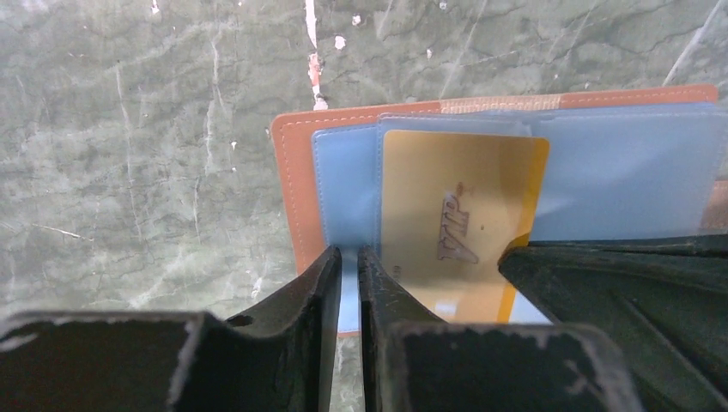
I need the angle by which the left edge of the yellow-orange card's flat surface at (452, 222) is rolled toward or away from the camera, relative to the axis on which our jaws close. Away from the camera by 9°.
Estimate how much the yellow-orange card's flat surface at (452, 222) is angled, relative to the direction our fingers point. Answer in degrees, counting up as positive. 28
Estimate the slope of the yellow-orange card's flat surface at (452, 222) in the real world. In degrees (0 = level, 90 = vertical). 13°.
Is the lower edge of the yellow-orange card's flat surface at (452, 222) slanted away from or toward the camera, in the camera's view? Away from the camera.
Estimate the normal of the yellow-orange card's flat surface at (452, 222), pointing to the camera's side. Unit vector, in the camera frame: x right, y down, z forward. (-0.16, 0.37, -0.91)
